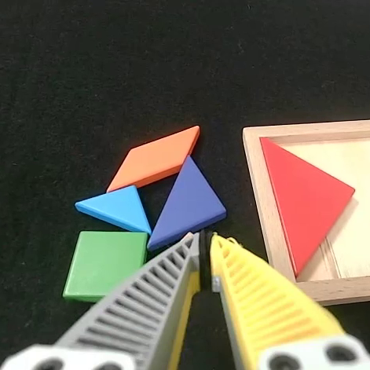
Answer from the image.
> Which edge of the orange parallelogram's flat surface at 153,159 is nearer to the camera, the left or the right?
right
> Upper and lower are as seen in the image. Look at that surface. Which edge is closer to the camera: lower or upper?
lower
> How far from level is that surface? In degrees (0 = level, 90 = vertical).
5 degrees
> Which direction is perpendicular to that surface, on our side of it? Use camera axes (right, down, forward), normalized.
x=-0.08, y=-0.63, z=-0.77
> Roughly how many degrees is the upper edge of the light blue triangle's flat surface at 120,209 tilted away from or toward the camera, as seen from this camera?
31 degrees away
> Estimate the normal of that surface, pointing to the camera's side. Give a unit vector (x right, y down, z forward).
x=-0.06, y=-0.56, z=-0.82
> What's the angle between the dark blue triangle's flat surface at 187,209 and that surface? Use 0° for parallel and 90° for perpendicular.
1 degree
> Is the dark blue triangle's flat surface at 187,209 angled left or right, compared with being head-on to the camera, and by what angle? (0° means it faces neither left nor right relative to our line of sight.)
2 degrees left
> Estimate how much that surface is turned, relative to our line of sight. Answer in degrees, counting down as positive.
-30
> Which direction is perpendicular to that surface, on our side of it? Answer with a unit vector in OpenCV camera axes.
x=-0.04, y=-0.56, z=-0.83
